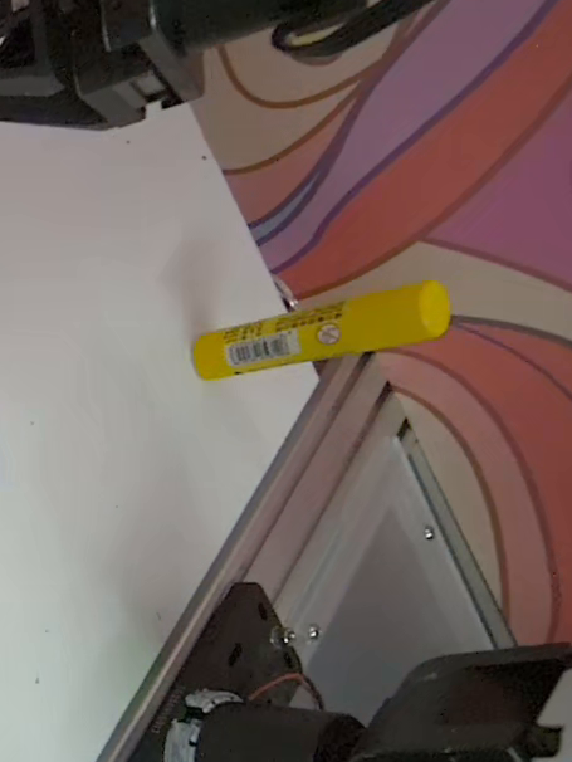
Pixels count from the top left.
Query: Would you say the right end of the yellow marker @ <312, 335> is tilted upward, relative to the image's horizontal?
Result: Yes
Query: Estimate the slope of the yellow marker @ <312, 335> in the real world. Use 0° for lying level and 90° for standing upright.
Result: 89°
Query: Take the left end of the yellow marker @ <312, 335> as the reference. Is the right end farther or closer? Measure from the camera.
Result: Closer
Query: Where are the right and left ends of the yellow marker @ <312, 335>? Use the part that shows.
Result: <449, 306> and <194, 360>
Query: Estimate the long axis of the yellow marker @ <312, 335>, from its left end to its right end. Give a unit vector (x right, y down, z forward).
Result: (0.90, -0.14, -0.41)
